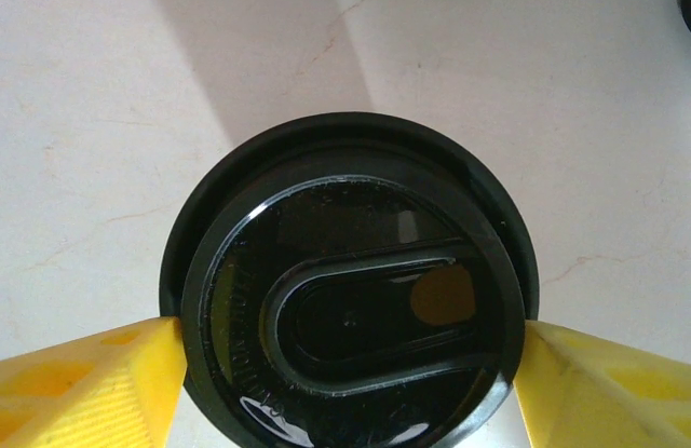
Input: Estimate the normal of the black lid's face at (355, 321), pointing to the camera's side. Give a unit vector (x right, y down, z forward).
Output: (-0.01, 0.20, -0.98)
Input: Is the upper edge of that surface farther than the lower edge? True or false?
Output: false
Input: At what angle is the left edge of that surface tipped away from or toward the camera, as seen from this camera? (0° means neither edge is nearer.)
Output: toward by 1°
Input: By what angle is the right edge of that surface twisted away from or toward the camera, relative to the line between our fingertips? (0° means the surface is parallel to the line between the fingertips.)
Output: 0°
